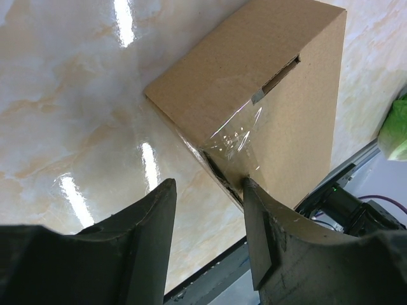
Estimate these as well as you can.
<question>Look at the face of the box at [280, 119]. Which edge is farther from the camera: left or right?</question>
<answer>Right</answer>
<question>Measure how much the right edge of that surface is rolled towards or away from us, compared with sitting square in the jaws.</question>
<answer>Away by 37 degrees</answer>
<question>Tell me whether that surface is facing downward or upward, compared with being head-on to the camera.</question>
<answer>Down</answer>
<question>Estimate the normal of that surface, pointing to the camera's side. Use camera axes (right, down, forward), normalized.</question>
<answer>[0.59, 0.53, -0.62]</answer>
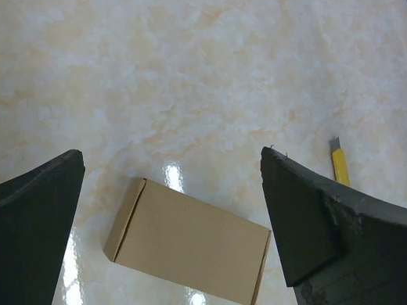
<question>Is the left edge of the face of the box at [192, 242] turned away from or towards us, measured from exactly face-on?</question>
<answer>Towards</answer>
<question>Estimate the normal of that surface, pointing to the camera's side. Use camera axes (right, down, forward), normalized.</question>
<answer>[0.44, -0.05, -0.90]</answer>
